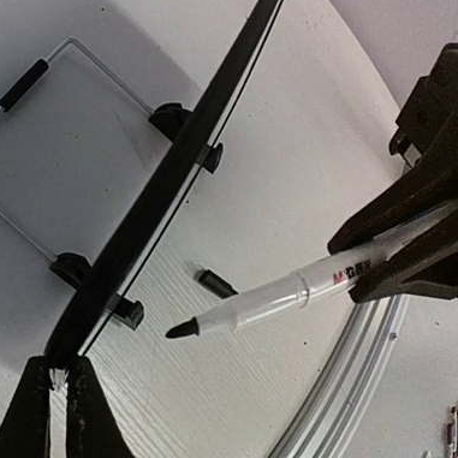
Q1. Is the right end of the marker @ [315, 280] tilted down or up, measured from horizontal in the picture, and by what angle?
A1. up by 25 degrees

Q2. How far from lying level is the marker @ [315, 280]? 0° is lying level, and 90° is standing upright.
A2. 23 degrees

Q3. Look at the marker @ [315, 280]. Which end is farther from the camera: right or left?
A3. the right end

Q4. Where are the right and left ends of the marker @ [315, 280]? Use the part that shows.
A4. [457, 202] and [167, 338]

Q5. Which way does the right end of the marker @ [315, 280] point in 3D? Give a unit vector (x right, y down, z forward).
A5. (0.89, -0.29, 0.35)

